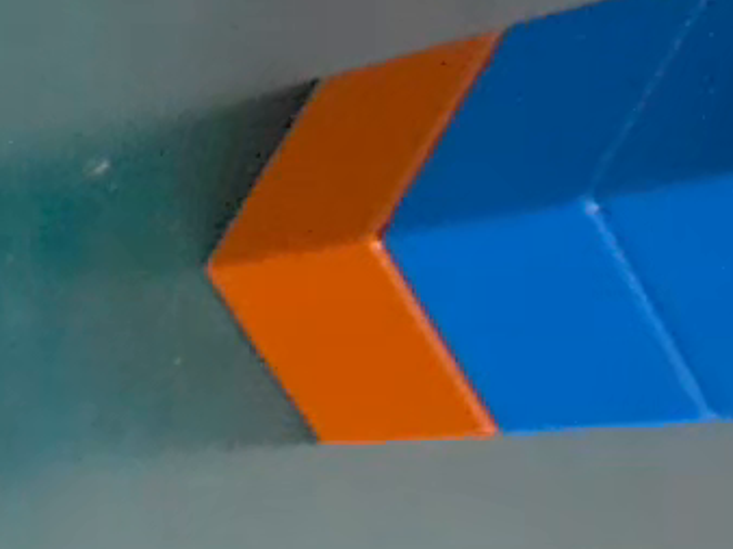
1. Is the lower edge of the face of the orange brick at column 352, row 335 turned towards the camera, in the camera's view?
No.
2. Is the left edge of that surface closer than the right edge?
No.
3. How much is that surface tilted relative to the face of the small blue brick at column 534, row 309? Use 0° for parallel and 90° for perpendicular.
3°.
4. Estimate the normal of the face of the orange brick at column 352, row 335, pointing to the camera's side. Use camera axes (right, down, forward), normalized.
[-0.43, 0.65, -0.63]
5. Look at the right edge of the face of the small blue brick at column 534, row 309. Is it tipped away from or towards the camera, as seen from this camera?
Towards the camera.
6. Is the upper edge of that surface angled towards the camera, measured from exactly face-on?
Yes.
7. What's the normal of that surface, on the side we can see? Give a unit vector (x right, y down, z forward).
[-0.44, 0.61, -0.66]
